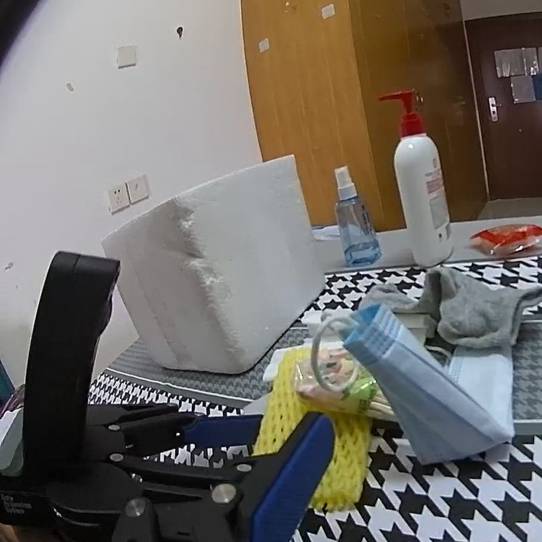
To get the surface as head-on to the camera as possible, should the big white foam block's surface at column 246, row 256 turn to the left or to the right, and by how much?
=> Turn it 44 deg to the left
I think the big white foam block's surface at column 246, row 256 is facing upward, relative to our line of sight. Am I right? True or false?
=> True
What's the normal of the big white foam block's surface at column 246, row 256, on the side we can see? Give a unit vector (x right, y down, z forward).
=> x=0.74, y=-0.10, z=-0.67
